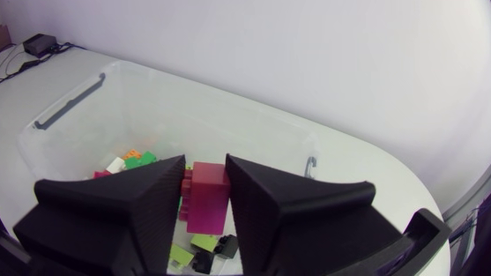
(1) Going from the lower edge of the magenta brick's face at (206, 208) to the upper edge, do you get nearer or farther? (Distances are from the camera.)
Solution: nearer
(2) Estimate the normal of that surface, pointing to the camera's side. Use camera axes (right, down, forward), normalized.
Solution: x=0.21, y=0.23, z=-0.95
